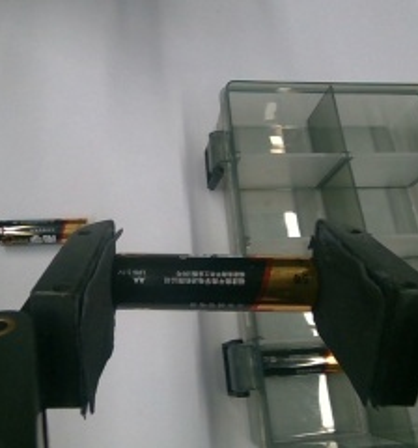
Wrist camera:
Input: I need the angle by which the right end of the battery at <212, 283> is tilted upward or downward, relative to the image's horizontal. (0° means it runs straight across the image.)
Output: down by 3 deg
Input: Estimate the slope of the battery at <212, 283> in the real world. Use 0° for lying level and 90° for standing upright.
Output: 5 deg
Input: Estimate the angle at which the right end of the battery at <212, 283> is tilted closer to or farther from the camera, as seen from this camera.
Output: farther by 4 deg
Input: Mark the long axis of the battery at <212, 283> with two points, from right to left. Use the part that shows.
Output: <316, 288> and <112, 279>
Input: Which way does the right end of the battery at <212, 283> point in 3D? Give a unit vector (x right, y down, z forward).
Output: (1.00, 0.04, 0.05)
